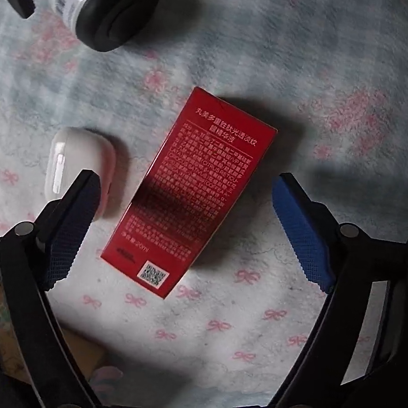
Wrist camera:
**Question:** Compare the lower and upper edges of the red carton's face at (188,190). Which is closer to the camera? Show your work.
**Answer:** Normal (right, down, forward): x=-0.09, y=0.29, z=-0.95
Result: the upper edge

